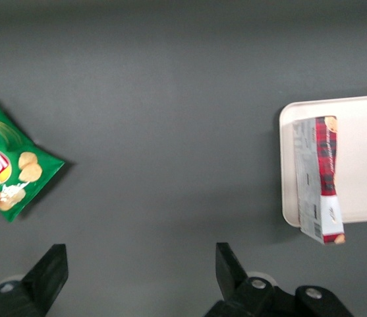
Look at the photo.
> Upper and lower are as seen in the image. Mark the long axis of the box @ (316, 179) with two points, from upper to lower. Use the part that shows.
(314, 117) and (318, 242)
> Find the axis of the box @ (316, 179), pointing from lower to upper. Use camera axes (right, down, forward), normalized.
x=-0.09, y=-0.99, z=-0.11
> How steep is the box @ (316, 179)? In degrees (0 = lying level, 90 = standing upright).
0°
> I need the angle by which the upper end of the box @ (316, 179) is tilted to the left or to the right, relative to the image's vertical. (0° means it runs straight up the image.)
2° left
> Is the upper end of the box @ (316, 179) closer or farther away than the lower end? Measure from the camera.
closer
